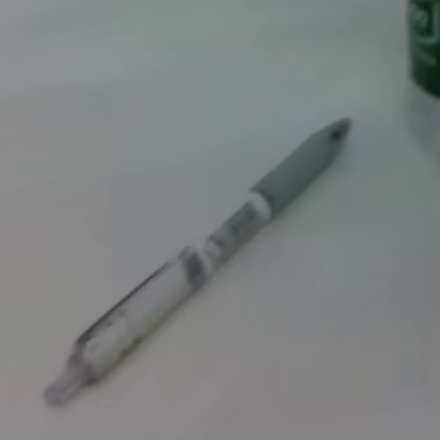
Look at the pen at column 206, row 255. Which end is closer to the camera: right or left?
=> left
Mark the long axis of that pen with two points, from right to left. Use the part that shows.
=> column 351, row 124 and column 46, row 401
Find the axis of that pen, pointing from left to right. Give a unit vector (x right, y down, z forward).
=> (0.62, -0.54, 0.57)
